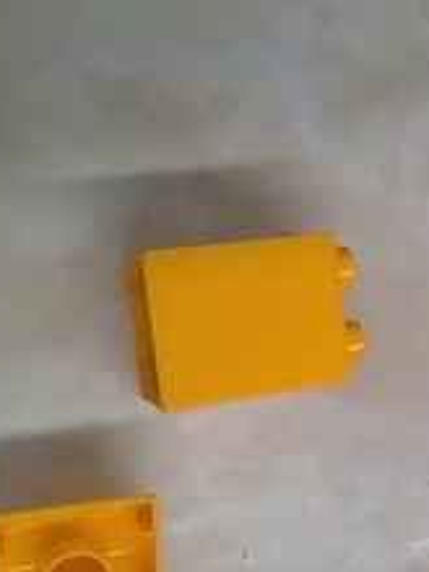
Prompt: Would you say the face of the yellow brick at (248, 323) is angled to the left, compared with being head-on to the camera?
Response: no

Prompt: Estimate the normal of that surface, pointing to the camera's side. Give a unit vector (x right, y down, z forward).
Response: (0.17, -0.02, -0.99)

